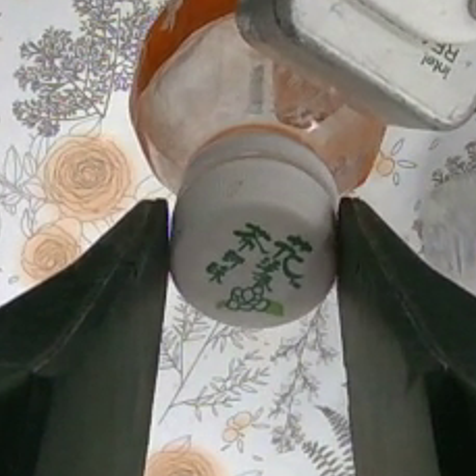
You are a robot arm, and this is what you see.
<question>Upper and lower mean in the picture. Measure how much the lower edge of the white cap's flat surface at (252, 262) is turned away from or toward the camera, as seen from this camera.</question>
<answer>Away by 32 deg.</answer>
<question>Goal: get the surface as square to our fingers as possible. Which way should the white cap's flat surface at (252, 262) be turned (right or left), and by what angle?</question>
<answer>Turn it left by 1 deg.</answer>
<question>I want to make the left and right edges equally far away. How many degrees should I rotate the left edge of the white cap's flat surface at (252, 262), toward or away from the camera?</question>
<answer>0 deg.</answer>
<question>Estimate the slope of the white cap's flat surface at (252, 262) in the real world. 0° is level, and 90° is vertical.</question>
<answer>16 deg.</answer>
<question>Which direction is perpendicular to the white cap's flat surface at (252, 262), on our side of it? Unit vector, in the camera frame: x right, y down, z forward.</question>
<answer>[-0.02, 0.51, -0.86]</answer>
